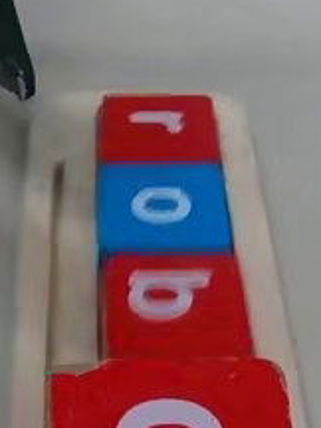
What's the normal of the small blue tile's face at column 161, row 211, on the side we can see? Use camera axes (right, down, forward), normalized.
x=0.03, y=-0.74, z=-0.67

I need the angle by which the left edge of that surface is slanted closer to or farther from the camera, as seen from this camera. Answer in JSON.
{"direction": "closer", "degrees": 3}

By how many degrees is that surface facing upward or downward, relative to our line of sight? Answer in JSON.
{"direction": "up", "degrees": 48}

